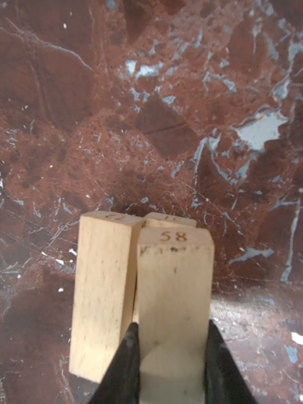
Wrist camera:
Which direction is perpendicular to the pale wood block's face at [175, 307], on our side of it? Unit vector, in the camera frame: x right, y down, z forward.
(-0.05, 0.23, -0.97)
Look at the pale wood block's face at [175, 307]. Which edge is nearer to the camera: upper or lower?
upper
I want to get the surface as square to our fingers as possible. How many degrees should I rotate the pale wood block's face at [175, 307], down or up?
turn it 13 degrees down
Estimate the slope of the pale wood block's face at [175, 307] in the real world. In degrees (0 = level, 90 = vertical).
15 degrees
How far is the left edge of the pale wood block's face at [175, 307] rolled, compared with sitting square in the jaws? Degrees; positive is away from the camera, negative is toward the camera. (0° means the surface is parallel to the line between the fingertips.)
-1
